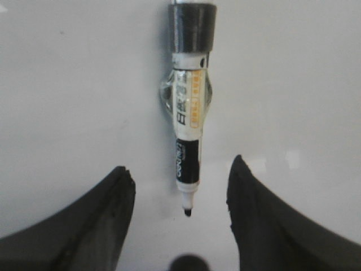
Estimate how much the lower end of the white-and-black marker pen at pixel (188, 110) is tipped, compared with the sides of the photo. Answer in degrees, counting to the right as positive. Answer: -1
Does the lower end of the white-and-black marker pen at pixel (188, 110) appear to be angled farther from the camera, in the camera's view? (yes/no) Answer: Yes.
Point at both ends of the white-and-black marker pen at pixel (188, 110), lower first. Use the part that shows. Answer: (187, 216) and (190, 0)
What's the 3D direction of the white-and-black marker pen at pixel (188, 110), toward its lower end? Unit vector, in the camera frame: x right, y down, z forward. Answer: [0.00, 0.87, 0.49]
